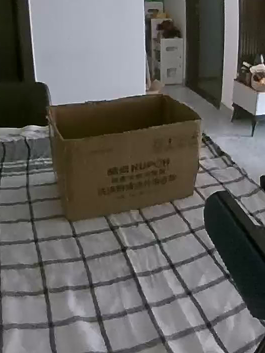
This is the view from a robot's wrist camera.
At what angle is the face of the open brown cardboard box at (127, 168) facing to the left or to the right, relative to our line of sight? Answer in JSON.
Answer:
{"direction": "right", "degrees": 23}
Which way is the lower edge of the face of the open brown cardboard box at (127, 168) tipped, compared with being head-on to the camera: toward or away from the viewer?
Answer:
away
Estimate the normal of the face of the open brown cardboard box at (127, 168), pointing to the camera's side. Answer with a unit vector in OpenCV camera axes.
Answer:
x=0.34, y=0.53, z=-0.77
